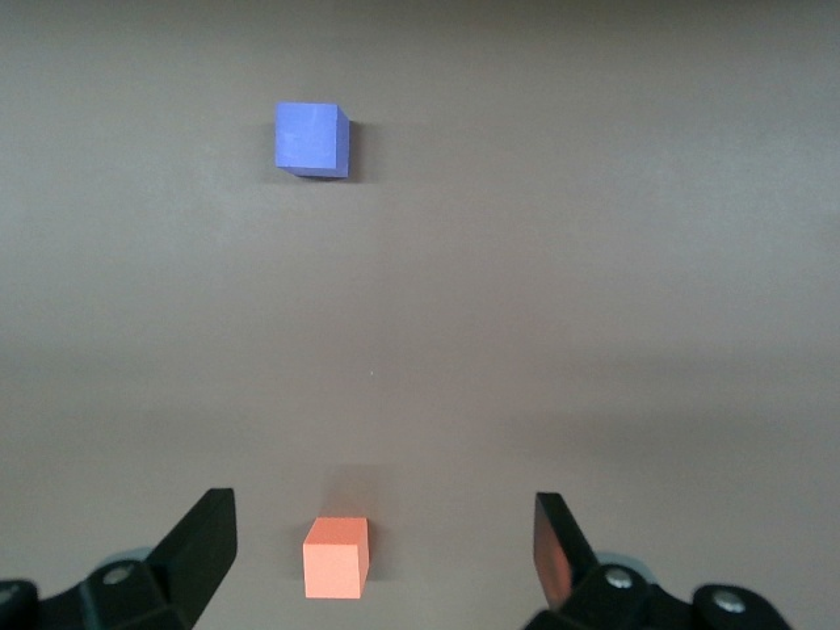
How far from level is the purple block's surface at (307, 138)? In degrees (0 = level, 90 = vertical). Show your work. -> Normal (right, down, forward): (-0.09, 0.24, -0.97)
Up: (-0.05, 0.13, -0.99)
Result: 7°
